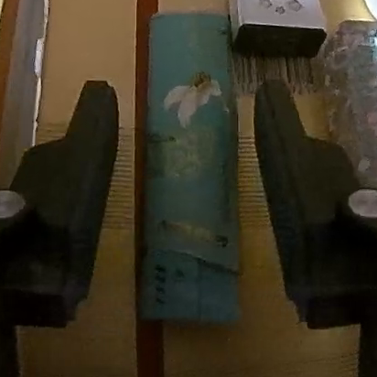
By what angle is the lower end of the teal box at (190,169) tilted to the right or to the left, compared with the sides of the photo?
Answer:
0 degrees.
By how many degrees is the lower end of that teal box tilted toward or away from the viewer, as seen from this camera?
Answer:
Toward the viewer by 16 degrees.
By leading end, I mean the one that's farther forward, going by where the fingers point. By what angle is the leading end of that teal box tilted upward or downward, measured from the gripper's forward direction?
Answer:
Upward by 38 degrees.
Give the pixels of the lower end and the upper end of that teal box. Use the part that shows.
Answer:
(191,324) and (190,13)
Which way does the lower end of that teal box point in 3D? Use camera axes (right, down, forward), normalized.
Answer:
(0.00, 0.97, -0.22)
